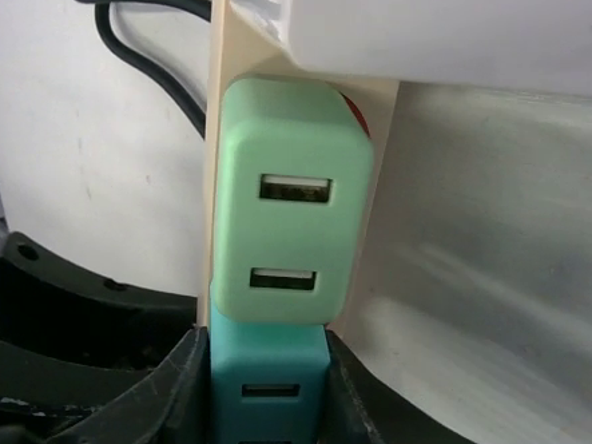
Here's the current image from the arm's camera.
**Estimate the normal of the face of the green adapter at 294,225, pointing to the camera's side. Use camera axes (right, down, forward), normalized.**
(0.07, 0.42, -0.90)

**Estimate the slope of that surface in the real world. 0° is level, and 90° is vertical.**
52°

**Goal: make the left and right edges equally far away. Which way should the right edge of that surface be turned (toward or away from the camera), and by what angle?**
turn it 4° toward the camera

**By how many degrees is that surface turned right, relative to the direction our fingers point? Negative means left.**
2

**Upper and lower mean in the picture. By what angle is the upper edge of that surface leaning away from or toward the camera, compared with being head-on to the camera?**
25° toward

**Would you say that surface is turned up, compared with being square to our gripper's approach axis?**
yep

